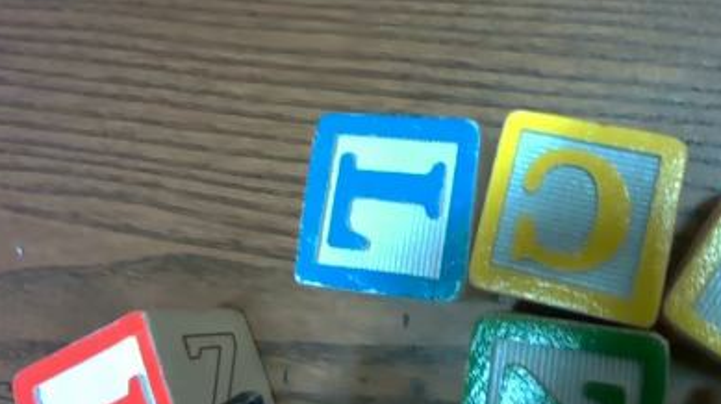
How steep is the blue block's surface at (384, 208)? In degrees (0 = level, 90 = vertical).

1 deg

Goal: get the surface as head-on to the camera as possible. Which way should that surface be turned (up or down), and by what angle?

turn it 9 deg down

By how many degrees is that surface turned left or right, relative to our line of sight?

22 deg left

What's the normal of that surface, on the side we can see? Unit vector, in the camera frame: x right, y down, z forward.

x=-0.40, y=-0.16, z=-0.90

